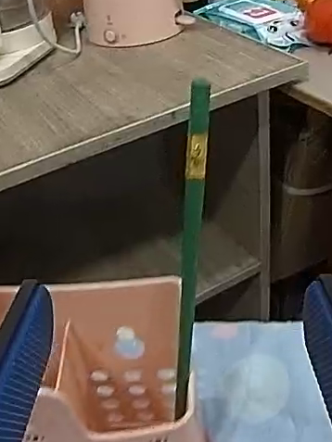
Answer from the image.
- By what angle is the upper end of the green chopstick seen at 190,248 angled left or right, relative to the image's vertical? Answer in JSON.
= {"direction": "right", "degrees": 4}
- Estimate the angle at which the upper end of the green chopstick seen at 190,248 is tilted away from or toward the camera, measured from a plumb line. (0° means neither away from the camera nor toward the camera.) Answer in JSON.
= {"direction": "away", "degrees": 17}
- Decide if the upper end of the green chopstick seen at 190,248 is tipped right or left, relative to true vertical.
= Right
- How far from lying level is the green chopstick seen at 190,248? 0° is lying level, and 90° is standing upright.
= 71 deg
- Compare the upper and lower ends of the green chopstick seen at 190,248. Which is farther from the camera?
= Lower
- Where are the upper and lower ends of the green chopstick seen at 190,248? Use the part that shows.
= 200,78 and 179,418
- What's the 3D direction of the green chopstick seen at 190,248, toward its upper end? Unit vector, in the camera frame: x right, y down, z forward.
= [0.04, -0.92, -0.40]
